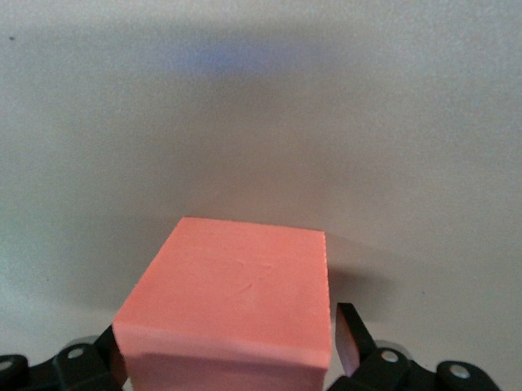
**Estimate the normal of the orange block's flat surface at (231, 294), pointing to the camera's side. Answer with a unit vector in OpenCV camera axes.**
[0.03, -0.87, -0.49]

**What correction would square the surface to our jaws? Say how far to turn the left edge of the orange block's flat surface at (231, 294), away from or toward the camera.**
turn it away from the camera by 3 degrees

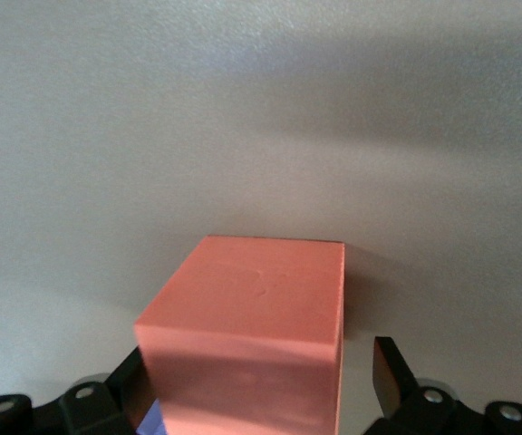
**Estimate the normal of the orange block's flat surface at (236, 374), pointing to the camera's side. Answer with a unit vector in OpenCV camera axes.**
[-0.25, 0.41, -0.88]

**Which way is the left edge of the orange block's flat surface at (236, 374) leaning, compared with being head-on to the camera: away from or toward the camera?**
away from the camera

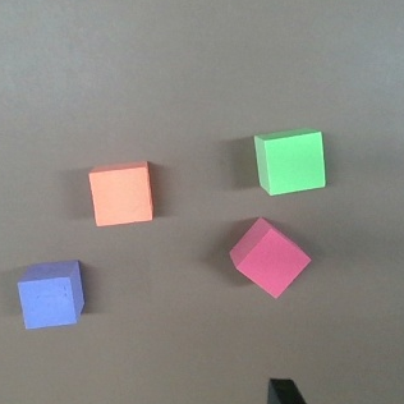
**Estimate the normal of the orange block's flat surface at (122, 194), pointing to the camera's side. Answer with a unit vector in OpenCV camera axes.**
[0.09, 0.21, -0.97]

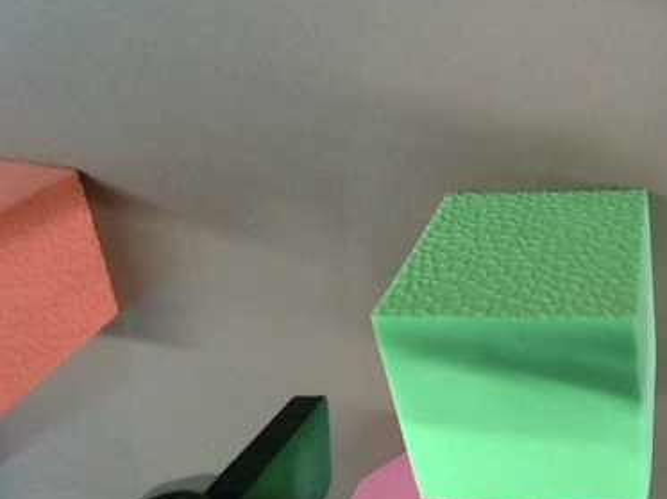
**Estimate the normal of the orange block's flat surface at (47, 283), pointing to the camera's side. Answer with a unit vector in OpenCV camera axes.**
[0.91, 0.13, -0.40]

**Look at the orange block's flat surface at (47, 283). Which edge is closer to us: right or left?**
the left edge

